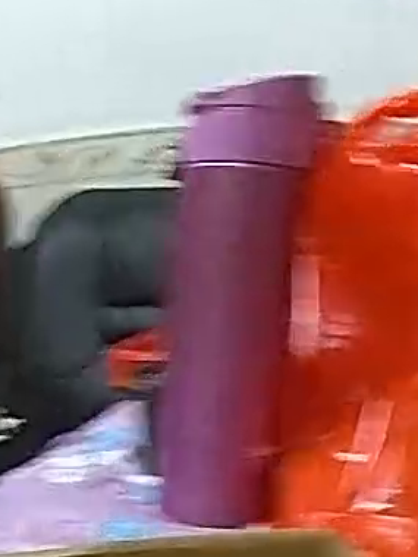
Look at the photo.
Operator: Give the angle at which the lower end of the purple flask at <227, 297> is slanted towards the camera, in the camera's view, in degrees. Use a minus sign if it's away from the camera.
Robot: -2
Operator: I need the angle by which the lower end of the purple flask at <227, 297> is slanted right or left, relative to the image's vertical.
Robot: Left by 7 degrees.
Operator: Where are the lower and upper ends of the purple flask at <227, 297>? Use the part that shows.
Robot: <206, 526> and <258, 72>
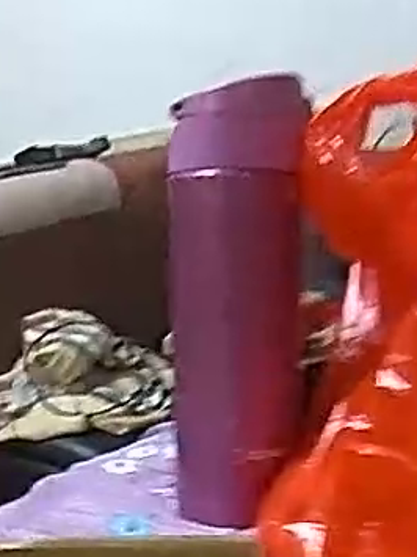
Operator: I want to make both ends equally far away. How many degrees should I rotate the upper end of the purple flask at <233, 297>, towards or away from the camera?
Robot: Turn it away from the camera by 4 degrees.
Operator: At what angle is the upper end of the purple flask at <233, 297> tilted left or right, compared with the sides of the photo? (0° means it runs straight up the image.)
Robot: 0 degrees.
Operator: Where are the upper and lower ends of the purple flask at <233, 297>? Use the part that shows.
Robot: <232, 72> and <235, 526>
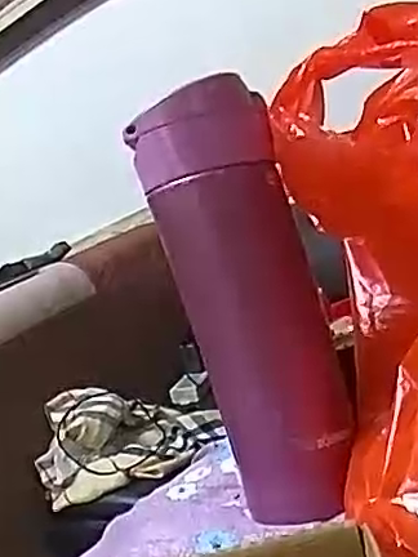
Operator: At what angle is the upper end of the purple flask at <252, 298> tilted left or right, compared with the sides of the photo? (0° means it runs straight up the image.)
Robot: Left by 18 degrees.
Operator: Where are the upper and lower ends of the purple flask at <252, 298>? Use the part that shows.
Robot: <173, 84> and <317, 522>
